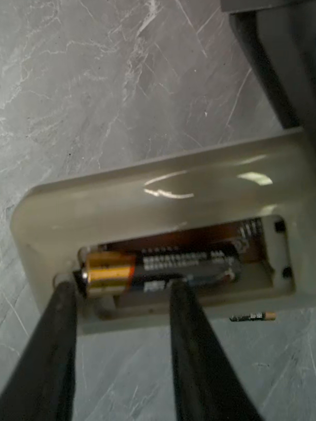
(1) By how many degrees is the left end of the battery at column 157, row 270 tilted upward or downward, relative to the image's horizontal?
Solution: downward by 5 degrees
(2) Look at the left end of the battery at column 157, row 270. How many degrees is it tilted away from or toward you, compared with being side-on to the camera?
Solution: 0 degrees
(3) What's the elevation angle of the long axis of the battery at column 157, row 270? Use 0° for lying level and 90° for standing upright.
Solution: 15 degrees
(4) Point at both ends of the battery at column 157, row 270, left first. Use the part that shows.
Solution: column 74, row 277 and column 240, row 263
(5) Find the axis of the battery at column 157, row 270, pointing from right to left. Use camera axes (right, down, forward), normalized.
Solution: [-1.00, 0.09, -0.02]
